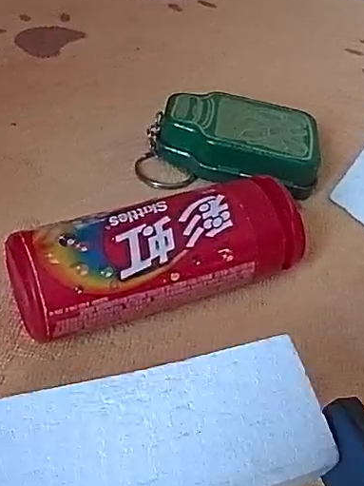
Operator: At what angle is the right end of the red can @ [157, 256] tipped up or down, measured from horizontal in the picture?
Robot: 17° up
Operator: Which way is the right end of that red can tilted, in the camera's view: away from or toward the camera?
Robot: away
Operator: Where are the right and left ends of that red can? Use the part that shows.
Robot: [300, 211] and [14, 299]
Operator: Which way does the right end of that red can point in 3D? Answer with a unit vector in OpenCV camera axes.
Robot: [0.87, -0.27, 0.41]
